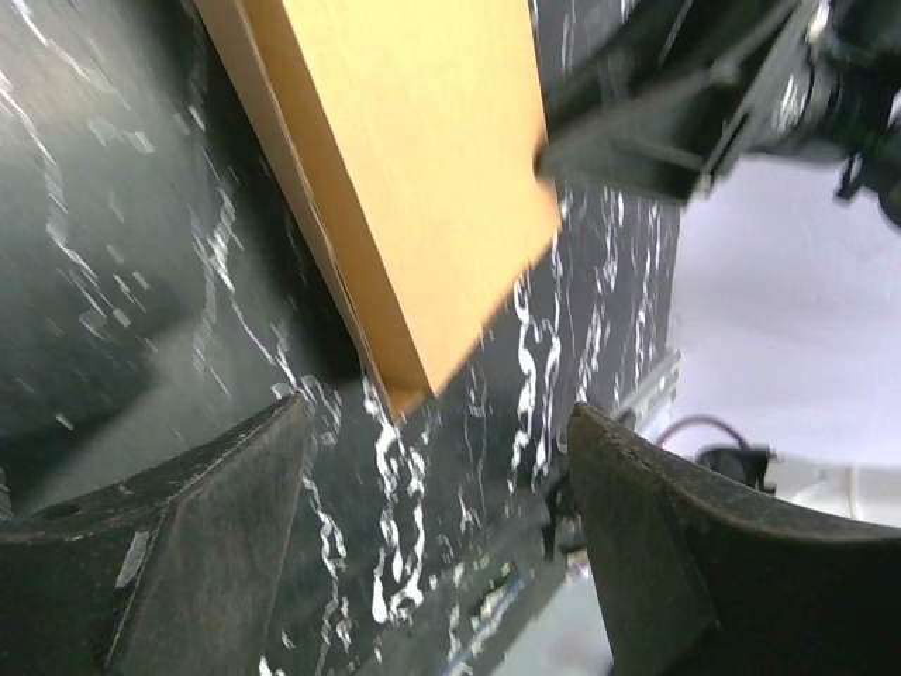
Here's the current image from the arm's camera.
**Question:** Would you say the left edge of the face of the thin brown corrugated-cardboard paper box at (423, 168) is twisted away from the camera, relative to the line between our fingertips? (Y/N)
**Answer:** N

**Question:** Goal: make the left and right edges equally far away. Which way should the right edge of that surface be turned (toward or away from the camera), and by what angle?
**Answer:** Turn it 54 degrees toward the camera

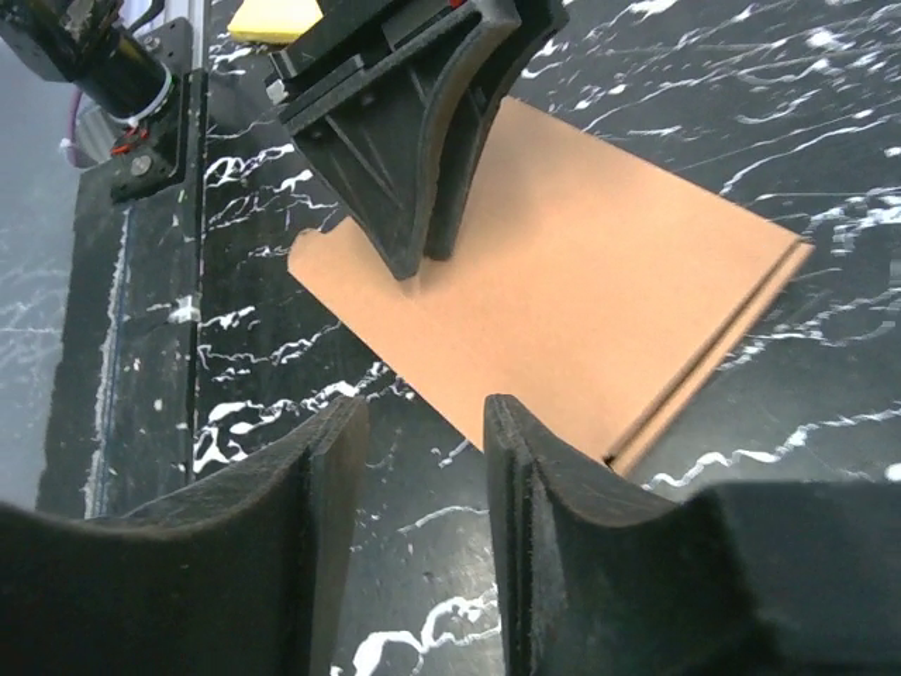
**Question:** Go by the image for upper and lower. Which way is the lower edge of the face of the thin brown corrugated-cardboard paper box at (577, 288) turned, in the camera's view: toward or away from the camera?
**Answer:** Toward the camera

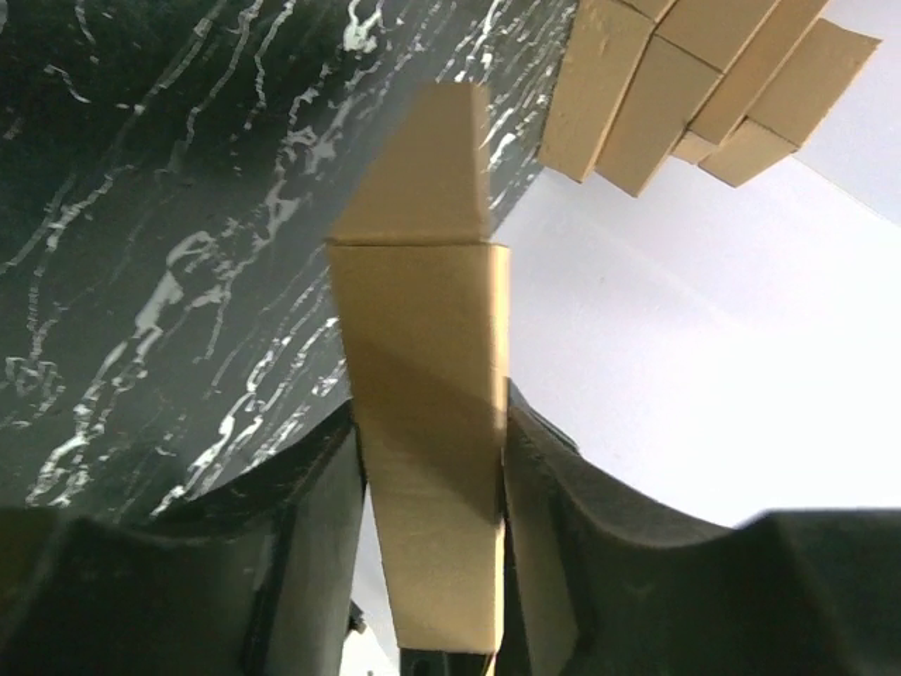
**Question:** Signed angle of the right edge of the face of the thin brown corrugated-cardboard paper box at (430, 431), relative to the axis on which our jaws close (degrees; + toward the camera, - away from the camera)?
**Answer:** 6

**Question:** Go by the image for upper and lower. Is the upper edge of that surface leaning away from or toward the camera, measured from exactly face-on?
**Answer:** Toward the camera

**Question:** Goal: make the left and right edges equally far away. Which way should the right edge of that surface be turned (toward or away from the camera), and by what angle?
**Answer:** Turn it 10 degrees away from the camera

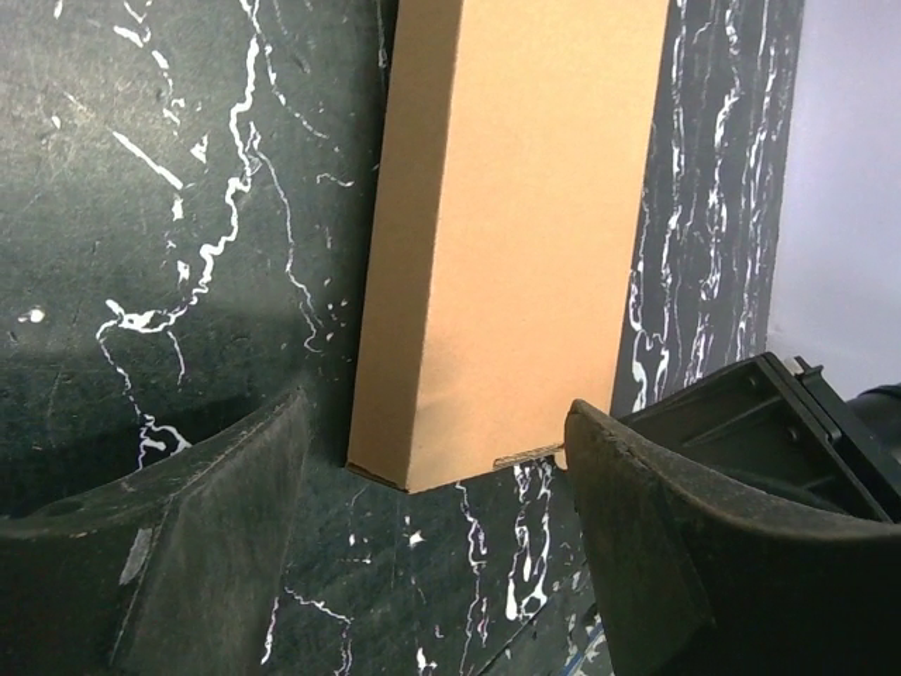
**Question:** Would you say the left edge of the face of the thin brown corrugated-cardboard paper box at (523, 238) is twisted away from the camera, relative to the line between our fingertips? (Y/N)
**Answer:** N

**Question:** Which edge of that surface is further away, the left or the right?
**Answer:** The right edge

